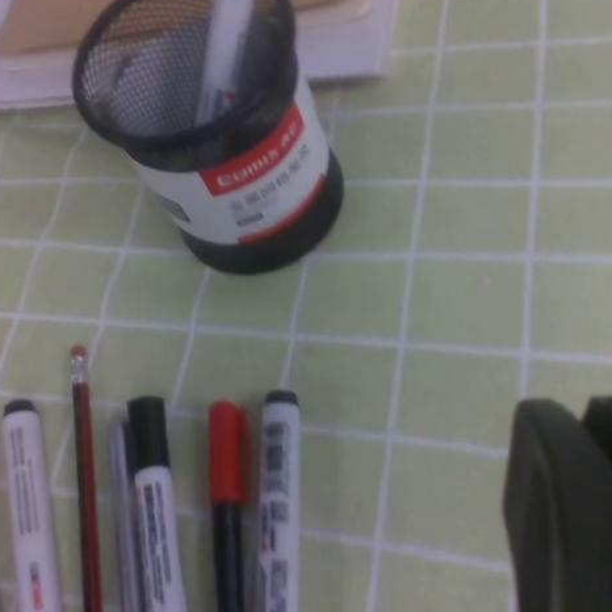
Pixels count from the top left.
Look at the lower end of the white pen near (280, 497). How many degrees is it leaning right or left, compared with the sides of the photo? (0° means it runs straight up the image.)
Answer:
0 degrees
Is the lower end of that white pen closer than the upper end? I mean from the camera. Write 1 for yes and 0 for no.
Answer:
1
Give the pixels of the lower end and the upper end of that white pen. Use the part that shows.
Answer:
(280, 611) and (279, 390)
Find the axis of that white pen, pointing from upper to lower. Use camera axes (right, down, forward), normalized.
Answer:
[0.02, 0.88, -0.47]
